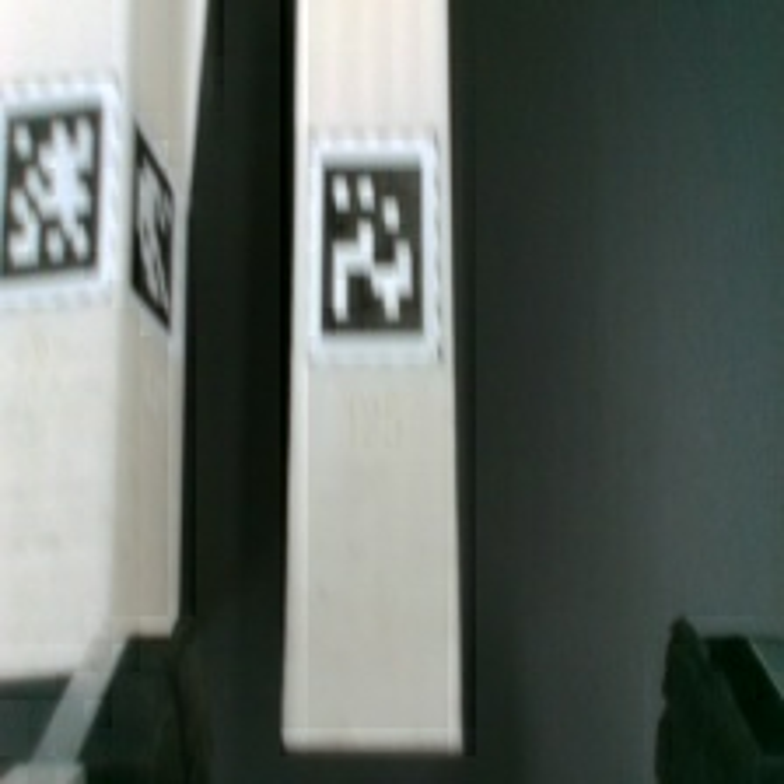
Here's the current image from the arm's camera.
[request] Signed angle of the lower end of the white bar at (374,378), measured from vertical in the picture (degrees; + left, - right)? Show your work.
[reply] Ends: lower (376,753); upper (371,0)
Result: 0
